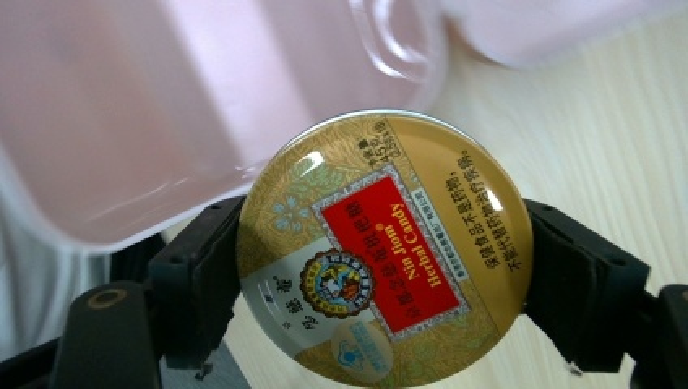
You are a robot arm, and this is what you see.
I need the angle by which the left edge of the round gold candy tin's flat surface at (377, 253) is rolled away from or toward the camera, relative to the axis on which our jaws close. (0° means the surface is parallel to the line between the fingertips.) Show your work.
Normal (right, down, forward): (-0.06, 0.21, -0.98)
Line between the fingertips: (1.00, 0.01, 0.01)
Result: Away by 4°.
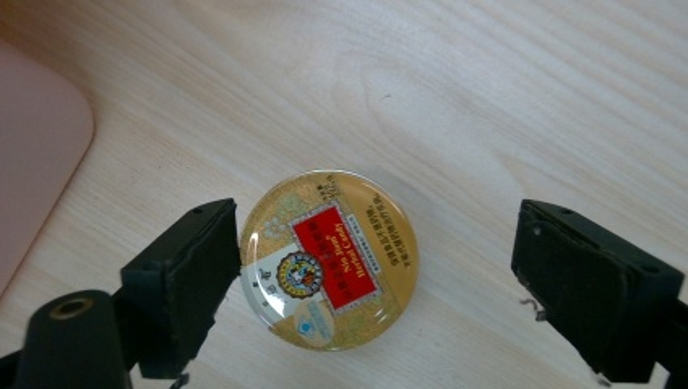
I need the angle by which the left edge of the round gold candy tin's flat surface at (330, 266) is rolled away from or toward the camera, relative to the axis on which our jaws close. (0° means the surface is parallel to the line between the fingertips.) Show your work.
Normal (right, down, forward): (0.00, 0.04, -1.00)
Line between the fingertips: (1.00, 0.01, 0.01)
Result: Away by 1°.
